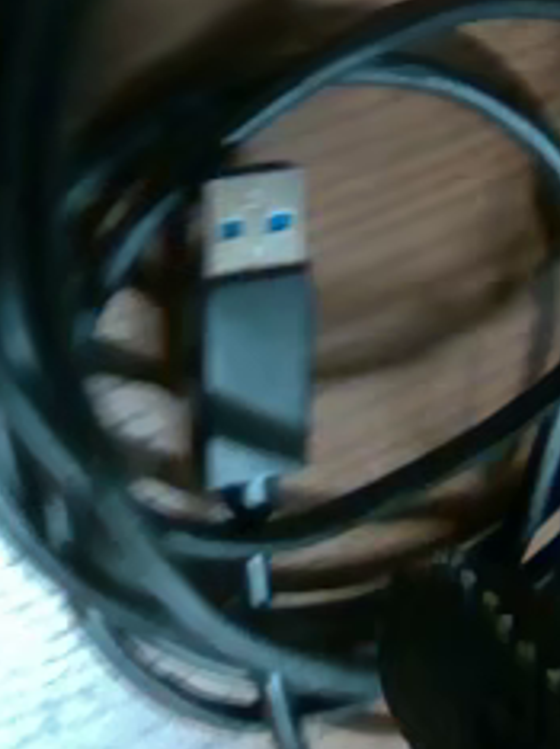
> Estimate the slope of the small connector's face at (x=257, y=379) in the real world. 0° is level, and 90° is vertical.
4 degrees.
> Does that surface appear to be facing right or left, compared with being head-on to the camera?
Right.
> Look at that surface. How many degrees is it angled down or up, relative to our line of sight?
29 degrees down.
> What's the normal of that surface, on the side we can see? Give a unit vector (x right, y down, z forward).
x=0.45, y=0.43, z=-0.78
